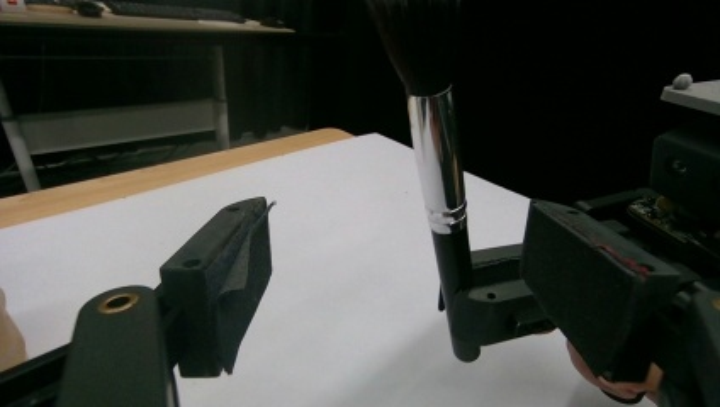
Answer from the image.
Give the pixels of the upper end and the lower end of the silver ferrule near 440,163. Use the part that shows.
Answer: 430,91 and 450,233
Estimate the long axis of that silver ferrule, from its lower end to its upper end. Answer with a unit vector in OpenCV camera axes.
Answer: [-0.23, -0.84, -0.49]
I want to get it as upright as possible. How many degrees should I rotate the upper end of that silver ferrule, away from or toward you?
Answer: Turn it away from me by 6°.
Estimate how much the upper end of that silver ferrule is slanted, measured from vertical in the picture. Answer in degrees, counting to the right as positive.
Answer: -8
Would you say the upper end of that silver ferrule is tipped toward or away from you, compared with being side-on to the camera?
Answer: Toward.
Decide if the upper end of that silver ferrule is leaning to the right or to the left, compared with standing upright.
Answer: Left.
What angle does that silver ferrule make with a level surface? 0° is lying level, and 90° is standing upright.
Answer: 70°.
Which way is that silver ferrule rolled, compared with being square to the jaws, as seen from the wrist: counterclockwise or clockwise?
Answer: CCW.
